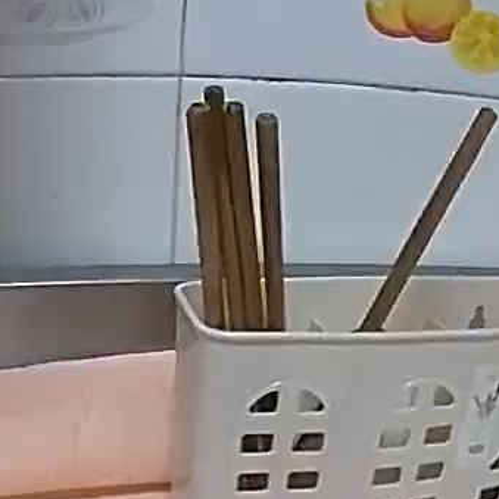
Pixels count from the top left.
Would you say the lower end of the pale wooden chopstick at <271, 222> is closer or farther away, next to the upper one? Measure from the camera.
farther away

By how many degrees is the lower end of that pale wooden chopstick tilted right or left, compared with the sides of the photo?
right by 3 degrees

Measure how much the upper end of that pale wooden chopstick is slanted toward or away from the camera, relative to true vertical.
toward the camera by 22 degrees

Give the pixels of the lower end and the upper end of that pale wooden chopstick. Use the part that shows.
<276, 332> and <265, 112>

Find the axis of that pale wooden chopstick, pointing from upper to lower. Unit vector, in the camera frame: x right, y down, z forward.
x=0.05, y=0.77, z=0.63

